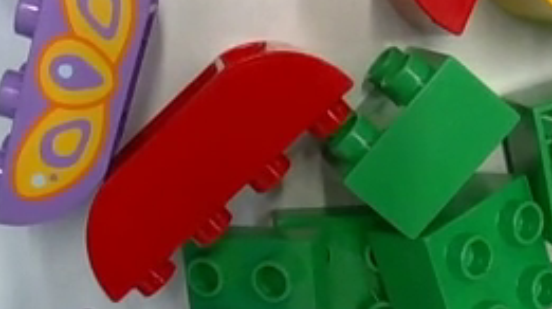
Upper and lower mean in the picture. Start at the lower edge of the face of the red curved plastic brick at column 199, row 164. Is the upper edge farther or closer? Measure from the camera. Closer
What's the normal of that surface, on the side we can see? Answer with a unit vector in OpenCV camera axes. x=0.09, y=0.21, z=-0.97
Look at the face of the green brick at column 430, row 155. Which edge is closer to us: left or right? The left edge
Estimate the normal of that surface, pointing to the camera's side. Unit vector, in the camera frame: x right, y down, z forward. x=0.09, y=0.19, z=-0.98
